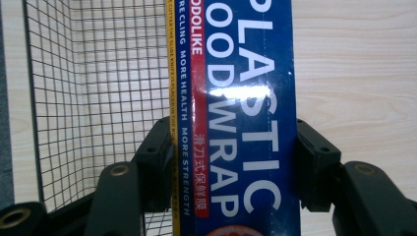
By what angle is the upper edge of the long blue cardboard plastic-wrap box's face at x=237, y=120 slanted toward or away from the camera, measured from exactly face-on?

3 degrees away from the camera

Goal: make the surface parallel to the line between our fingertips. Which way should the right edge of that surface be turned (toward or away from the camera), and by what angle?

Turn it 7 degrees toward the camera

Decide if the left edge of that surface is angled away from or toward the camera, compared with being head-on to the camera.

Toward the camera

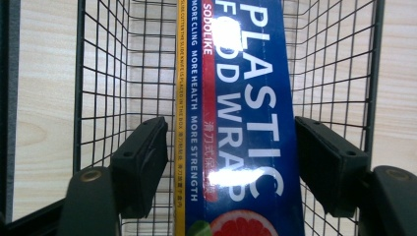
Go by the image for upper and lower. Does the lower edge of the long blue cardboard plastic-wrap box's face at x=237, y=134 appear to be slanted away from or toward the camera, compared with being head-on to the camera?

Toward the camera

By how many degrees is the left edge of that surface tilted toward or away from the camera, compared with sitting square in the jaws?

10 degrees toward the camera

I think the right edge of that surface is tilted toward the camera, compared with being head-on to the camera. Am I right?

No

